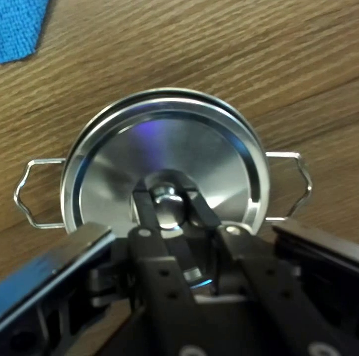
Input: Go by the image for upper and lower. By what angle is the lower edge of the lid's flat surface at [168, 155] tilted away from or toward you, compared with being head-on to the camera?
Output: 18 deg away
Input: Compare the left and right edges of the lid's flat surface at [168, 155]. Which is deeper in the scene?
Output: right
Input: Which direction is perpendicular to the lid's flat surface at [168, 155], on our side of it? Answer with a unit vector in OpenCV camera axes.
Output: [0.18, 0.36, -0.92]
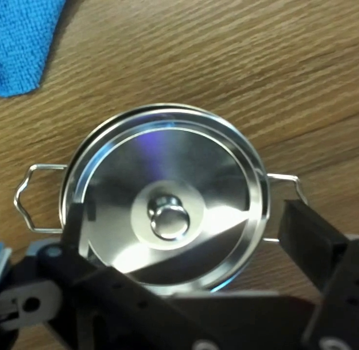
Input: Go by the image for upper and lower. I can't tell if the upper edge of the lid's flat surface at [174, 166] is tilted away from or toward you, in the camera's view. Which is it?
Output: toward
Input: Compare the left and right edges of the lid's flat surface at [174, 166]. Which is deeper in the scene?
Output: right
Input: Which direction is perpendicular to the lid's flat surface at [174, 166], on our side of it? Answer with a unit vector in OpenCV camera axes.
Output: [0.16, 0.24, -0.96]
